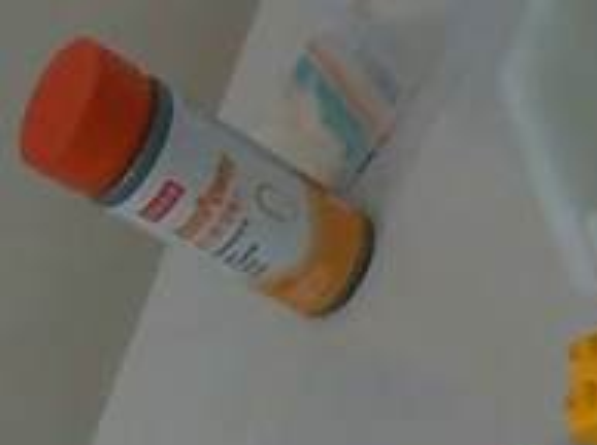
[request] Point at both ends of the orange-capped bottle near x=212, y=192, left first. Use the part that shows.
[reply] x=35, y=87 and x=361, y=279
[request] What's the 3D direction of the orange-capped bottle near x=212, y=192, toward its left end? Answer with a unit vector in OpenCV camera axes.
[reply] (-0.80, -0.46, -0.39)
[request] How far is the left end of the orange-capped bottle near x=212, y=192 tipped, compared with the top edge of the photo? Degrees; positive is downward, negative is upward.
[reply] -30
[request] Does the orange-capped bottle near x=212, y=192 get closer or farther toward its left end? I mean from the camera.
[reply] Closer
